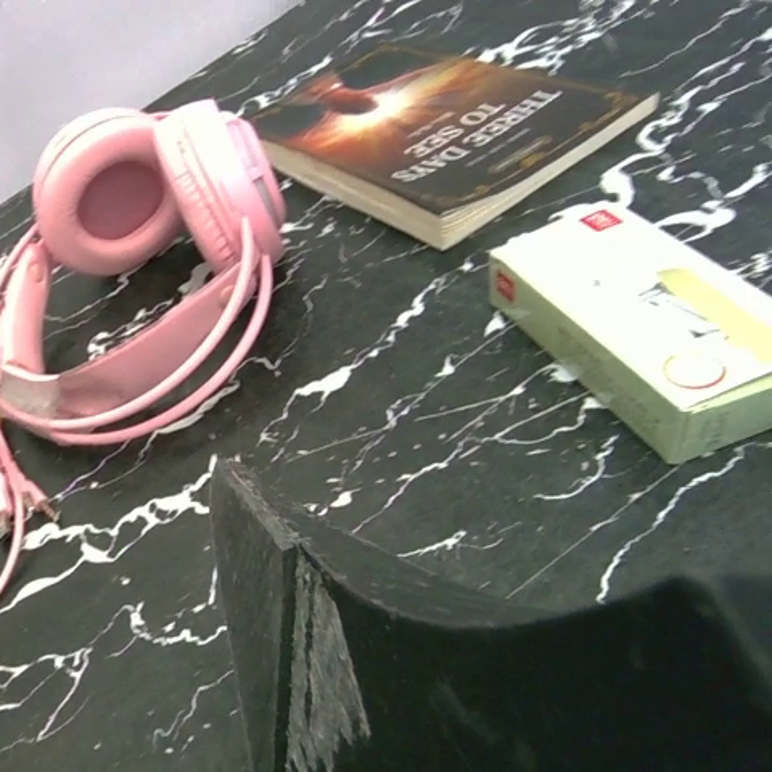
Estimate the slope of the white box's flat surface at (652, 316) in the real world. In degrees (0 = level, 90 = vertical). 2 degrees
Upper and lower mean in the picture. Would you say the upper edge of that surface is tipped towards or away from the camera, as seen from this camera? Away
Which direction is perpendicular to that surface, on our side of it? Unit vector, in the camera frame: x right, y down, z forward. x=-0.15, y=-0.64, z=-0.76
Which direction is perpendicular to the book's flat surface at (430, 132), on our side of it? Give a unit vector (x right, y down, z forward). x=-0.06, y=-0.69, z=-0.72
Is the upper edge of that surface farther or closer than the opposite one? Farther
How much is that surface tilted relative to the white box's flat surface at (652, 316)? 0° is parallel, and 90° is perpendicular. 6 degrees
